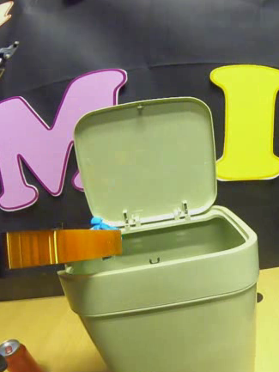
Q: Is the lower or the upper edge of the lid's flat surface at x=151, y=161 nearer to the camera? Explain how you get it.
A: Normal (right, down, forward): (-0.03, 0.24, -0.97)
Result: upper
